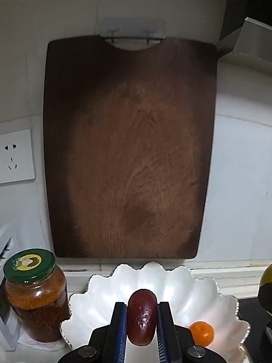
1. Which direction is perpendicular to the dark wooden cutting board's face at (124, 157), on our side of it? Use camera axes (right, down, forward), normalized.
x=0.03, y=0.22, z=-0.98
